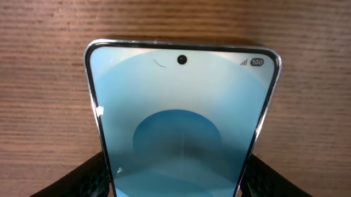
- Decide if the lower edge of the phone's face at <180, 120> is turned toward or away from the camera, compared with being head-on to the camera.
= away
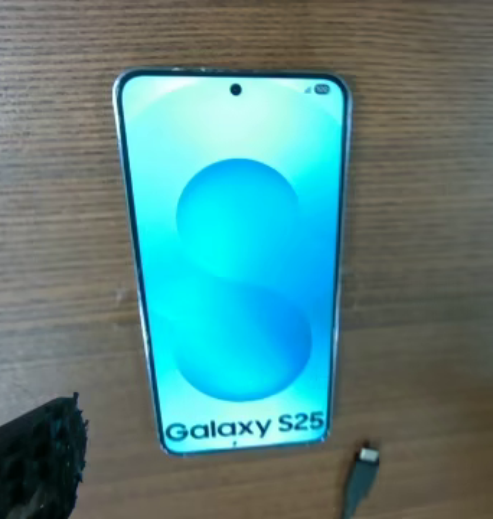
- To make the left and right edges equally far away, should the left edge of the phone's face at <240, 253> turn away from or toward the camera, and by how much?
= turn it away from the camera by 1°
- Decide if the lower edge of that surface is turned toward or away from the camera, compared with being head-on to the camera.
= away
